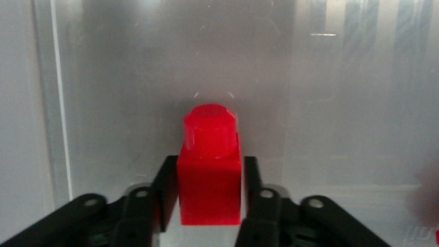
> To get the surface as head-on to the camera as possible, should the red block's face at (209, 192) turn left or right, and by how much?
turn it right by 6°
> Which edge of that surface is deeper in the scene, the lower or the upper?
lower
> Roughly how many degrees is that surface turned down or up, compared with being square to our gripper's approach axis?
down by 6°
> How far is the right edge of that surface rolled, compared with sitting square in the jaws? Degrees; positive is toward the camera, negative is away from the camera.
2
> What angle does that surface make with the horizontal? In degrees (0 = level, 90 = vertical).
4°
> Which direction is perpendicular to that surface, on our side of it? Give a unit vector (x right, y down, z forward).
x=-0.06, y=0.34, z=-0.94
